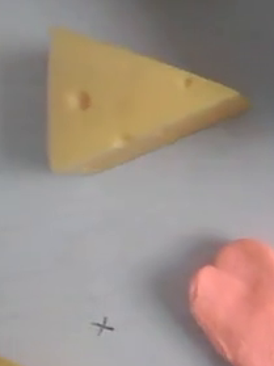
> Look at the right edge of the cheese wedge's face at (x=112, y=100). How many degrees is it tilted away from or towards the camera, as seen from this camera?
18° towards.
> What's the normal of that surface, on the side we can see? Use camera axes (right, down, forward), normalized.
(-0.28, -0.01, -0.96)
